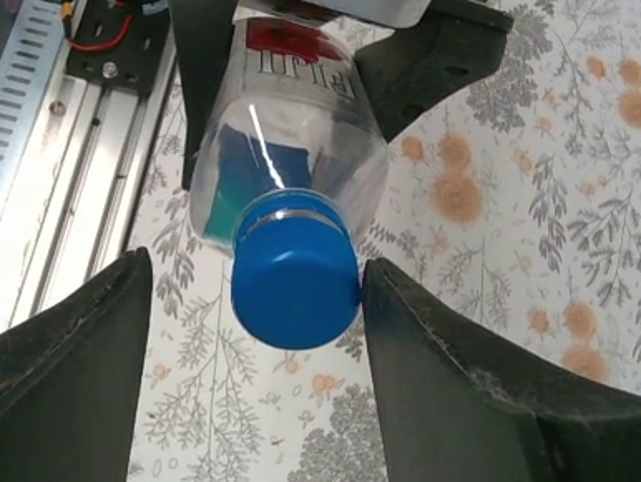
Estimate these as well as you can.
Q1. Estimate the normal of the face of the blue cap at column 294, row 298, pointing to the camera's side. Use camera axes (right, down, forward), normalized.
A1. x=0.13, y=0.52, z=-0.84

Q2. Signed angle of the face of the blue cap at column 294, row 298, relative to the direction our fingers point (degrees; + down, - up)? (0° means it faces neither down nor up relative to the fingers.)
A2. -23

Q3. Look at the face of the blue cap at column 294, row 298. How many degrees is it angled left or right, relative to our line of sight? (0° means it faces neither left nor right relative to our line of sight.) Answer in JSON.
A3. {"direction": "right", "degrees": 7}

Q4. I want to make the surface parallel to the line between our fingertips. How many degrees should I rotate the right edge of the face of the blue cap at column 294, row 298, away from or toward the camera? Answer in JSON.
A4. {"turn": "toward", "degrees": 4}

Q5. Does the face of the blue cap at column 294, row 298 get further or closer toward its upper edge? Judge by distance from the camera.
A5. Closer.

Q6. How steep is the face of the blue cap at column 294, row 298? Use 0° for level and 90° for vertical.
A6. 46°.

